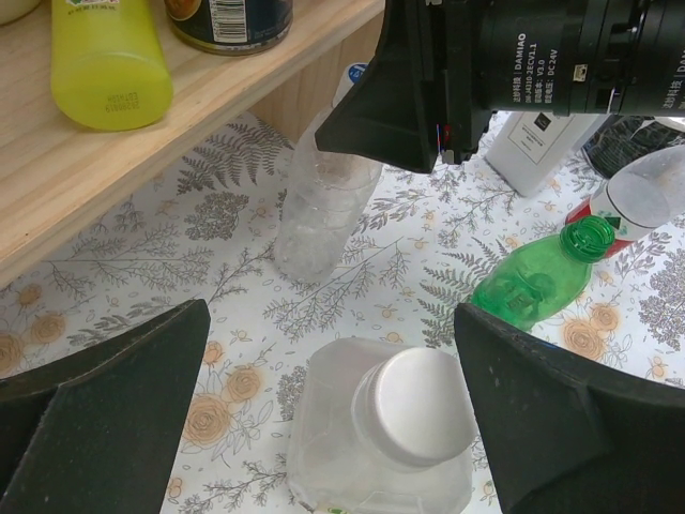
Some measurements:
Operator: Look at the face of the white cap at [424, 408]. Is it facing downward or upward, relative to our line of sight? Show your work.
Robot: Normal (right, down, forward): [0.13, -0.49, -0.86]
Result: upward
